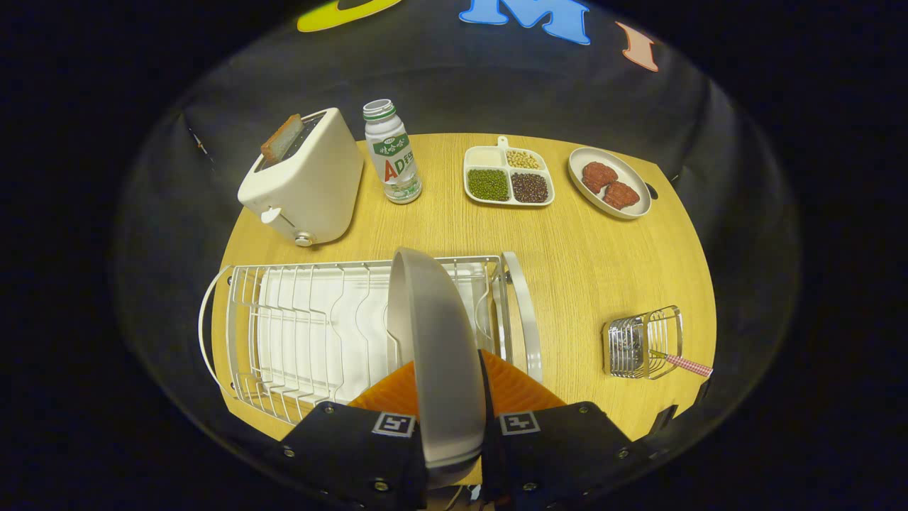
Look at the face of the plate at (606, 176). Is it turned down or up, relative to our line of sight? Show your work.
Normal (right, down, forward): x=-0.05, y=-0.36, z=-0.93
Result: up

